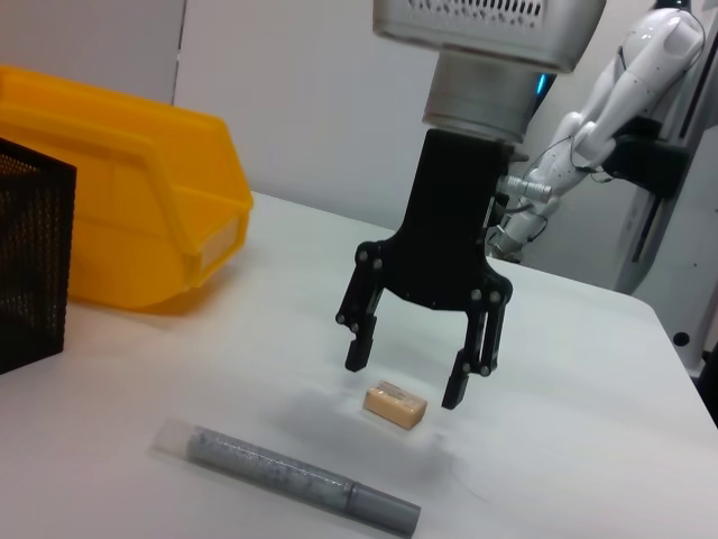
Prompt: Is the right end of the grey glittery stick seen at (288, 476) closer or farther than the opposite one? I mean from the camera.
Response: closer

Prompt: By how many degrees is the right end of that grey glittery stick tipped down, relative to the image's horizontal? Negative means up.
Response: 20

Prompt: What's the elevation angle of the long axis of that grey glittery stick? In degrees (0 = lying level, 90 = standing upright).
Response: 0°

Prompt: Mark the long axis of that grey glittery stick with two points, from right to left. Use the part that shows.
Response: (417, 523) and (161, 429)

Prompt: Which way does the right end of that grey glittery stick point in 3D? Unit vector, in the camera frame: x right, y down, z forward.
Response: (0.94, 0.29, -0.17)

